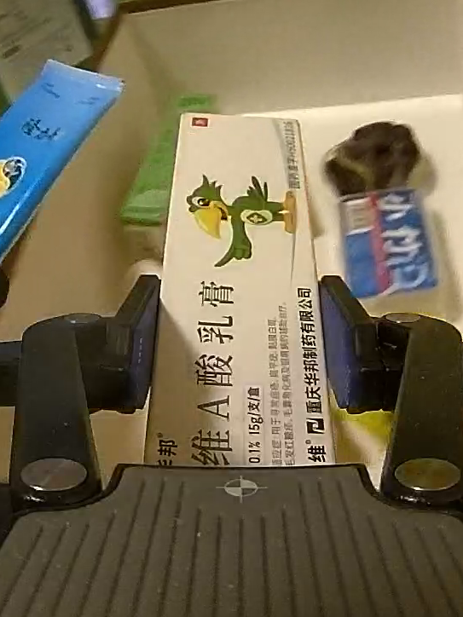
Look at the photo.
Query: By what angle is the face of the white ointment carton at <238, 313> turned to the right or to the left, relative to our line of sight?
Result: 3° left
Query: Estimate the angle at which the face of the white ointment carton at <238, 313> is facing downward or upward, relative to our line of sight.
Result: 24° up
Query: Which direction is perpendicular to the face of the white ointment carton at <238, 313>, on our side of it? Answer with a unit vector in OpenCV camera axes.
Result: [-0.05, -0.42, -0.91]
